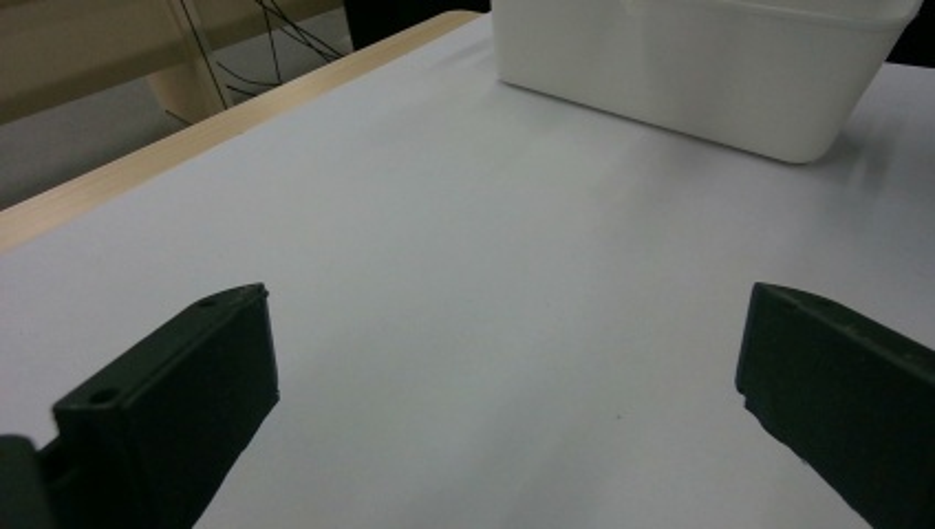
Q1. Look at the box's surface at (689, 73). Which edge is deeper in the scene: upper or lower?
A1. lower

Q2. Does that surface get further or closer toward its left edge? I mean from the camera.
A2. further

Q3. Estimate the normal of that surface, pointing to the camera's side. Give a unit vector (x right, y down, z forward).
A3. (-0.60, 0.61, -0.51)

